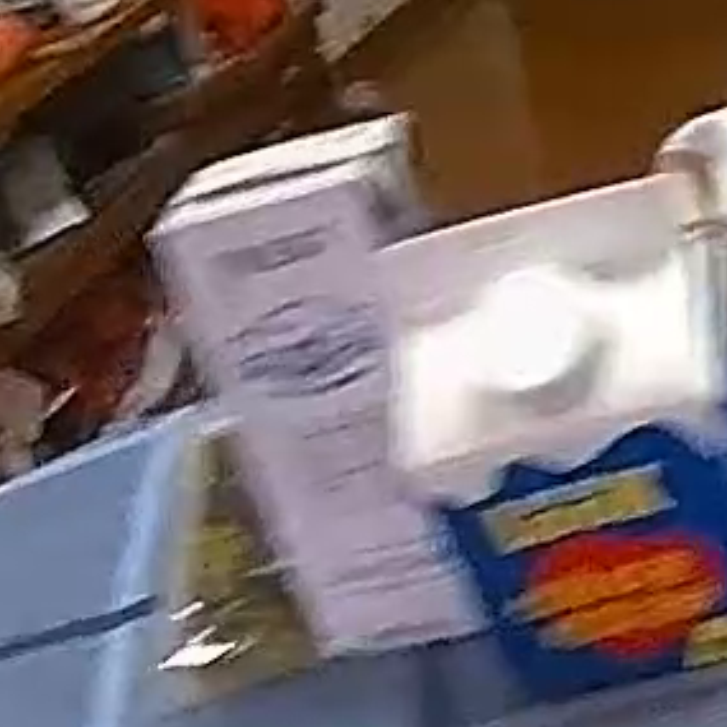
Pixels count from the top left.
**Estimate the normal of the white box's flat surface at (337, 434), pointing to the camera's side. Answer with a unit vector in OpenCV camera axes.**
[-0.27, 0.47, -0.84]

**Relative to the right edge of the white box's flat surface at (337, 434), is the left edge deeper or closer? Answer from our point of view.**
deeper

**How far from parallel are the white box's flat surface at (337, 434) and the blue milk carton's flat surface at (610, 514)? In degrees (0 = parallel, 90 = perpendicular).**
8°

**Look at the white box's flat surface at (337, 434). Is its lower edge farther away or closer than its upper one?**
farther away

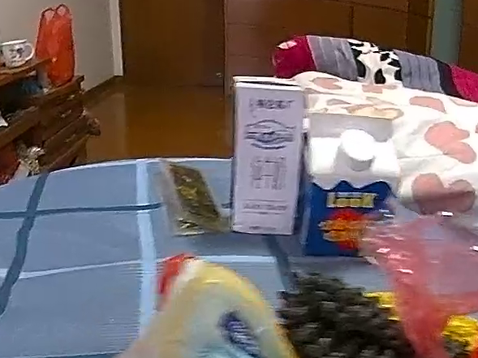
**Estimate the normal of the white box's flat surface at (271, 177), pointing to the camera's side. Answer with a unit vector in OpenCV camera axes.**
[-0.02, 0.36, -0.93]

